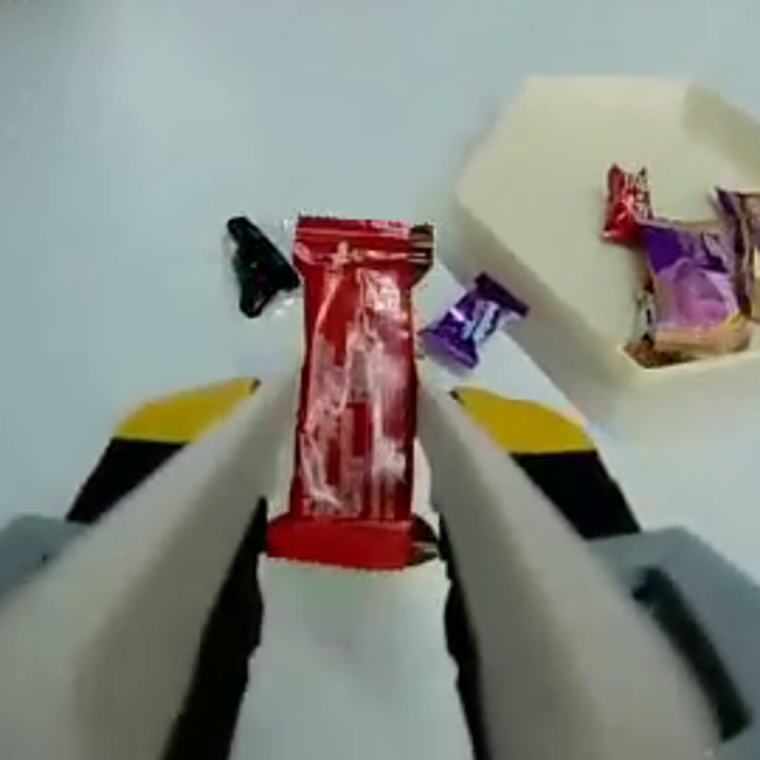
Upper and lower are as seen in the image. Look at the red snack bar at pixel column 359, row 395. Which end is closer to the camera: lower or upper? the lower end
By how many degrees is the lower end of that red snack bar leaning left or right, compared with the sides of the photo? 1° left
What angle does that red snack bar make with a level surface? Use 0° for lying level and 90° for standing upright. 3°
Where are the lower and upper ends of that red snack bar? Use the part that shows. column 355, row 569 and column 362, row 219
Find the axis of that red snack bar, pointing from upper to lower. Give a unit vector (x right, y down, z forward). x=0.00, y=0.90, z=-0.44
